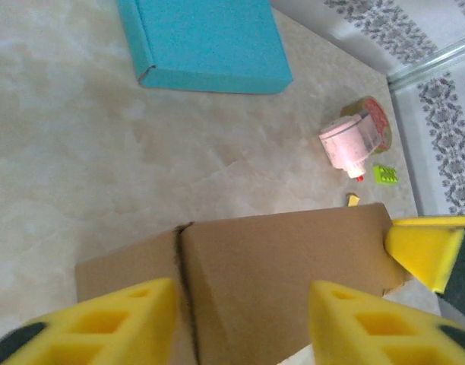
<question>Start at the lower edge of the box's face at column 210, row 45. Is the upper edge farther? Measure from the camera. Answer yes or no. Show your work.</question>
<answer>Normal (right, down, forward): [0.61, -0.22, -0.76]
Result: Yes</answer>
